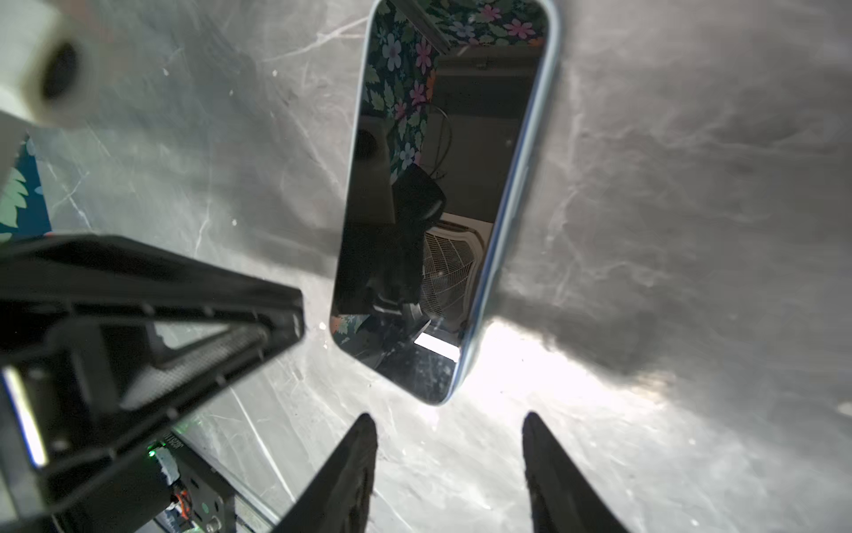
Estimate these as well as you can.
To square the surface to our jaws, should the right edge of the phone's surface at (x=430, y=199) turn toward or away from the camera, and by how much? Turn it 22° away from the camera
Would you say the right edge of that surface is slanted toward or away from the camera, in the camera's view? Toward the camera
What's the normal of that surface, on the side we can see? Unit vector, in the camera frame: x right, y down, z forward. x=-0.41, y=0.20, z=-0.89
